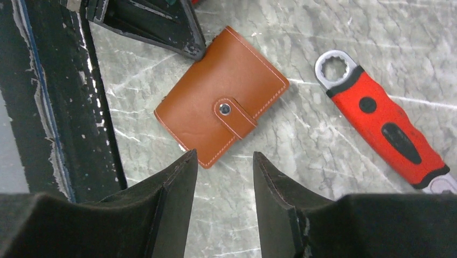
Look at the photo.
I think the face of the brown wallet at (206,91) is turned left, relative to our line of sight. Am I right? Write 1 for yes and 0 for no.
1
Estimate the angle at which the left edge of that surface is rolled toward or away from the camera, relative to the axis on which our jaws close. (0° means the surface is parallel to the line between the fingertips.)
Away from the camera by 11°.
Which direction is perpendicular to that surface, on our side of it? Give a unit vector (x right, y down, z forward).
x=-0.21, y=0.06, z=-0.97
